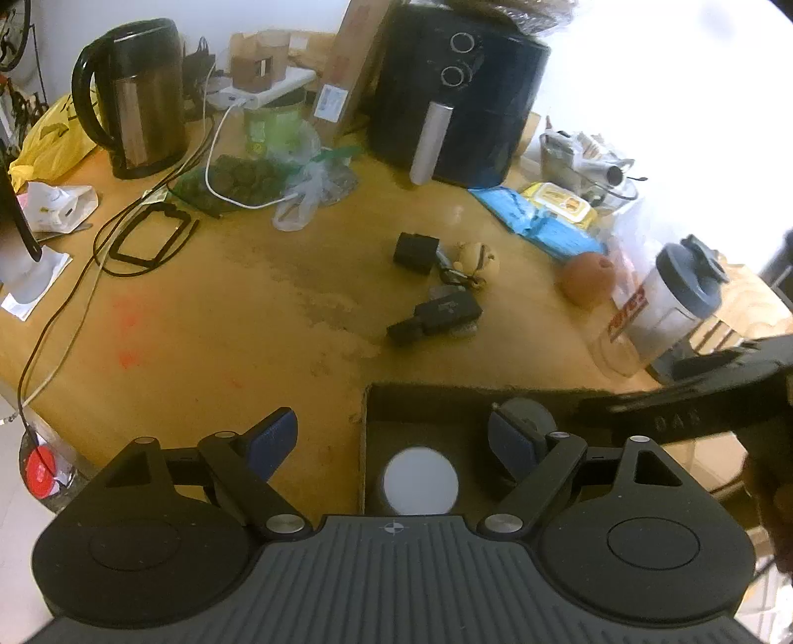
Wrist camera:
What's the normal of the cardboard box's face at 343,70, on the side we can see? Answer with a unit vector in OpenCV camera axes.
[-0.17, 0.73, -0.67]

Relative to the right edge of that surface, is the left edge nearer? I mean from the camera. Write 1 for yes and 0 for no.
0

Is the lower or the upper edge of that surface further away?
lower

